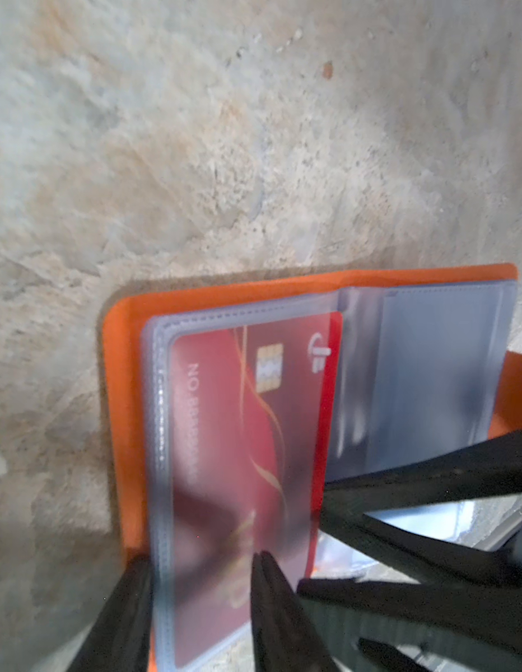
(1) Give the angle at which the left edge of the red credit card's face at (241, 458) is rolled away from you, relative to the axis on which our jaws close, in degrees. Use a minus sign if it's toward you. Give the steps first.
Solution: Normal (right, down, forward): [0.66, 0.20, -0.73]
Line between the fingertips: [0.99, 0.00, 0.17]
Result: -31
